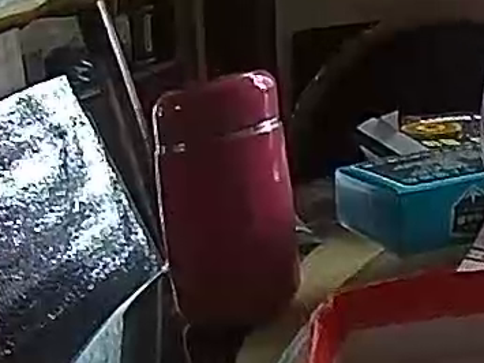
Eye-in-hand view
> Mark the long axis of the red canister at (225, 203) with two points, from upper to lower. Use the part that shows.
(212, 76) and (245, 330)
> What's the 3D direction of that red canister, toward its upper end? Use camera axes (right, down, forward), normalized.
[-0.18, -0.98, -0.12]
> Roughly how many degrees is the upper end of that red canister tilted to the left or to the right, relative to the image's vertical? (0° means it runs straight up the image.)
8 degrees left
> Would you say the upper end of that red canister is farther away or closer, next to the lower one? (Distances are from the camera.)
closer
